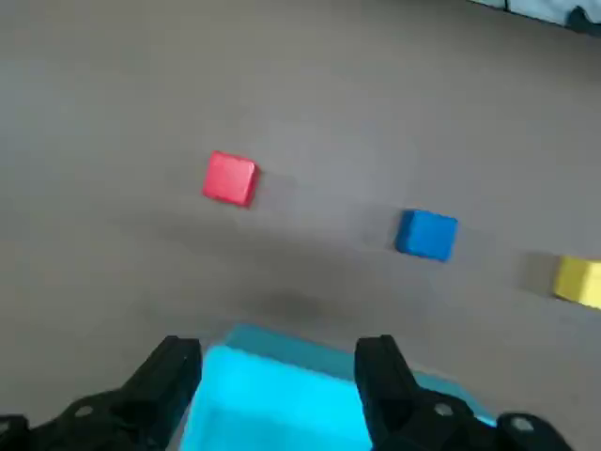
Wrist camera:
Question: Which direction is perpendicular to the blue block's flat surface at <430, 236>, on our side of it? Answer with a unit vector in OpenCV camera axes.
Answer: [0.00, 0.03, -1.00]

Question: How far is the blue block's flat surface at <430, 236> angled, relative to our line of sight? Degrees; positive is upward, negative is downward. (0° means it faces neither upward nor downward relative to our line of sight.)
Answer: -4

